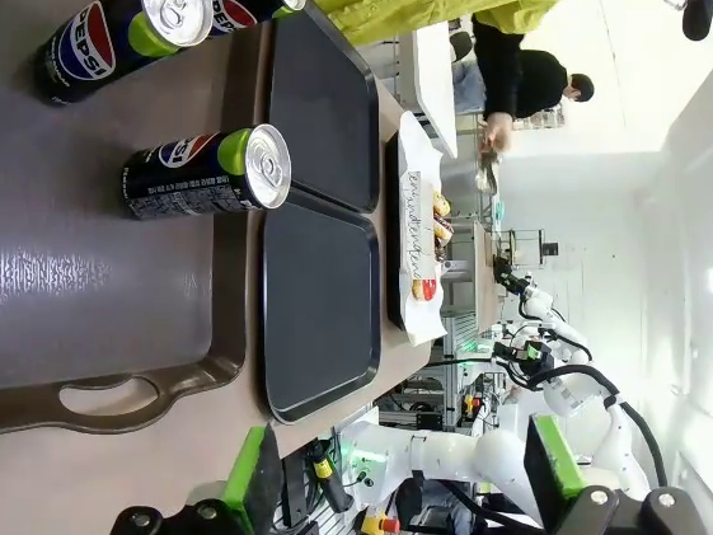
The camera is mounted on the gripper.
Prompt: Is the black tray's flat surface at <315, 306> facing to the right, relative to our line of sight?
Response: Yes

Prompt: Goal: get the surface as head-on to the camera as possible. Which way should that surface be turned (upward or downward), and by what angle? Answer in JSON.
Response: {"turn": "down", "degrees": 1}

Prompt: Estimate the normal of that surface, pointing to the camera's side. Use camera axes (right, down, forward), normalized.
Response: (0.92, -0.04, -0.39)

